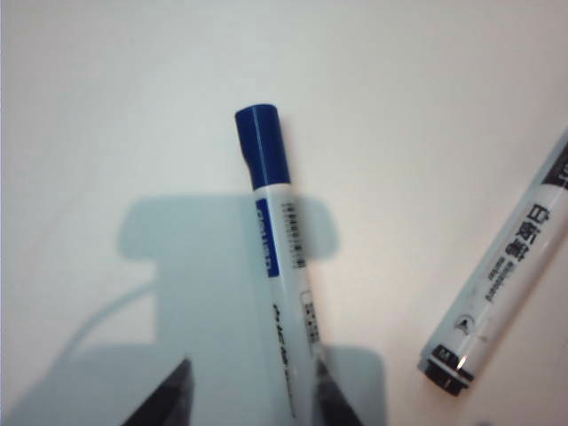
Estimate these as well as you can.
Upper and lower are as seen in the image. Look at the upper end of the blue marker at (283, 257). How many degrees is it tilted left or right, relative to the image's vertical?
10 deg left

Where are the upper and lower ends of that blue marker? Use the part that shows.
(256, 104) and (313, 425)

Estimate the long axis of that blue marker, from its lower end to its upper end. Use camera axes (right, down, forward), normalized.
[-0.18, -0.98, 0.09]

